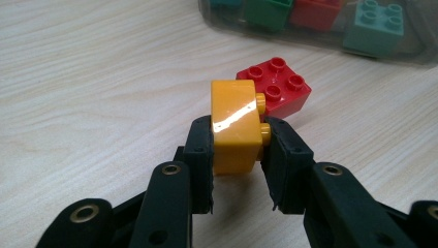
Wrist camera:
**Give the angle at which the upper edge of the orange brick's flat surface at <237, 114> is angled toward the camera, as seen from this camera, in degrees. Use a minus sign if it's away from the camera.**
-31

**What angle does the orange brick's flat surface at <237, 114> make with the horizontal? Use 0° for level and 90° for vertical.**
7 degrees

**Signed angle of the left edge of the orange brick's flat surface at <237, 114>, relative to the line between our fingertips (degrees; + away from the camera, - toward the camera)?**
4

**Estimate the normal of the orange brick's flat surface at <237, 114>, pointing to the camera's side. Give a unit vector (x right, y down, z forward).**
x=-0.07, y=-0.48, z=-0.88

